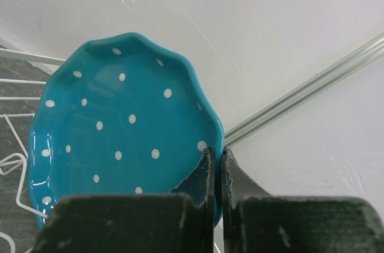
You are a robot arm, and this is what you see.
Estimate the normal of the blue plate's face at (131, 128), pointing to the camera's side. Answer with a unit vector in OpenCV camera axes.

(-0.50, -0.04, -0.87)

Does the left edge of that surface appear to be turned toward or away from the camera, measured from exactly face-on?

Away.

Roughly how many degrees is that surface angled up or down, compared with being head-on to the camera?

2° up.

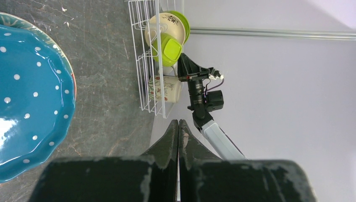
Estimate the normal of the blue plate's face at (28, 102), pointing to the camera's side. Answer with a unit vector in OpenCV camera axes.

(0.97, 0.09, -0.22)

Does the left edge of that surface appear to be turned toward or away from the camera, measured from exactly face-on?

Toward.

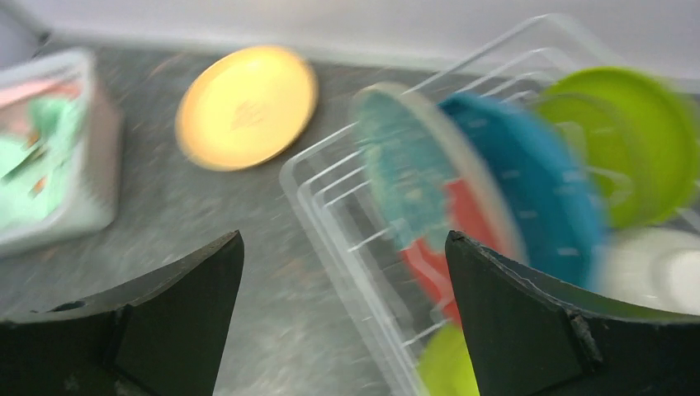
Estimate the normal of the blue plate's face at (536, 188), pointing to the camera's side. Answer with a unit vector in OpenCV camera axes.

(-0.87, 0.44, -0.23)

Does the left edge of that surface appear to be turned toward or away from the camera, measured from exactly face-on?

Away.

